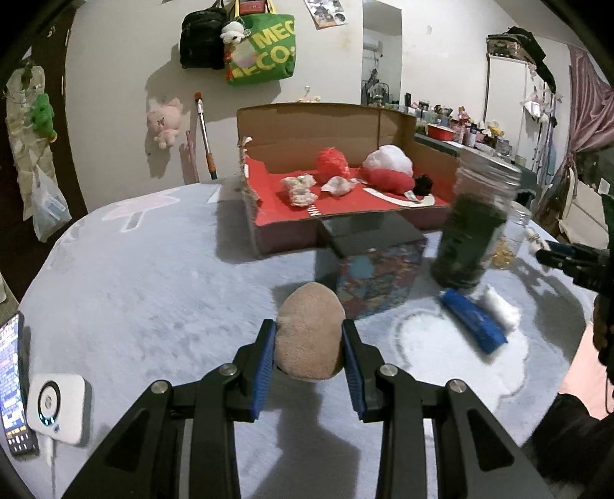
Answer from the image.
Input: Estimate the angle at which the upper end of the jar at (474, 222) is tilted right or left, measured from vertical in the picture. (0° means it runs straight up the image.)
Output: Right by 14°
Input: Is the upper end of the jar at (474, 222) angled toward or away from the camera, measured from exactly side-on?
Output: Toward
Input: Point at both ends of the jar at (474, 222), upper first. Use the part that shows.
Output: (487, 153) and (452, 290)
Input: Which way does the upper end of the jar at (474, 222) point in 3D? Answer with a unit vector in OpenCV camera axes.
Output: [-0.06, -0.86, -0.51]
